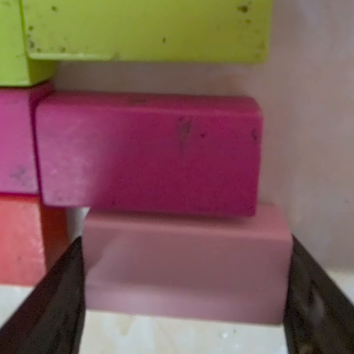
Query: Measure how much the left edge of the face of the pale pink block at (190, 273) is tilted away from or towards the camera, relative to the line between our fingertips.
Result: 3 degrees away
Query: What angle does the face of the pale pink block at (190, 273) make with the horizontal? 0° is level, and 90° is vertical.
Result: 5 degrees
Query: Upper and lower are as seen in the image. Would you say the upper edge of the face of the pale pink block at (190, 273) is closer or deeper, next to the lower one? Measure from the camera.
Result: closer
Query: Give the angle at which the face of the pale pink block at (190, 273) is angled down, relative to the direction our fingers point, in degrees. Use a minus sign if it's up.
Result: -18
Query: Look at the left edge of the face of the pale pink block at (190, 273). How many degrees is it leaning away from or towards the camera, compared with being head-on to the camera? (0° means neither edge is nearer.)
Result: 1 degree away
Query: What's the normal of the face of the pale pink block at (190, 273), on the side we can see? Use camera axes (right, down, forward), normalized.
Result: [-0.05, 0.41, -0.91]
